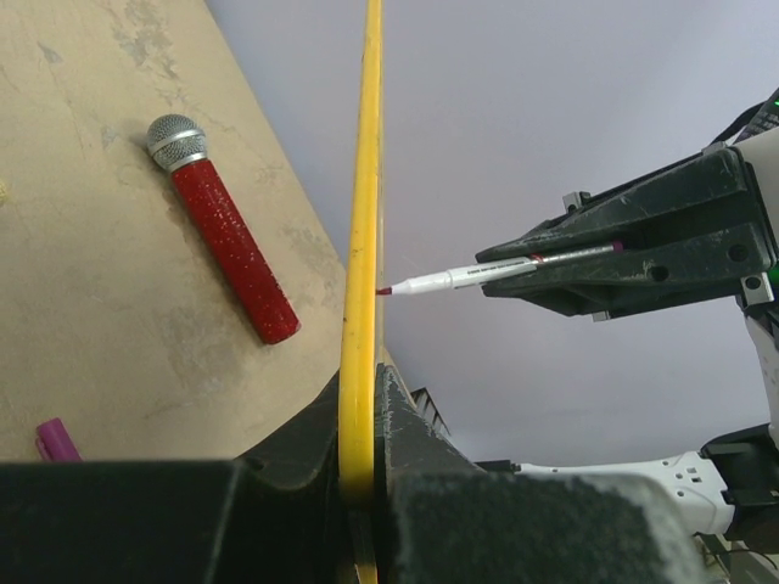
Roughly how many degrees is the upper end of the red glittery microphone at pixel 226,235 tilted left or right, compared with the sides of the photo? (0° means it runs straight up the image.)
left by 30°
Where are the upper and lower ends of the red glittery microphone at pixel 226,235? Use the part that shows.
159,117 and 286,339
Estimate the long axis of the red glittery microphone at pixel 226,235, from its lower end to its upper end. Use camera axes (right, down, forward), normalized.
[-0.44, -0.87, -0.20]
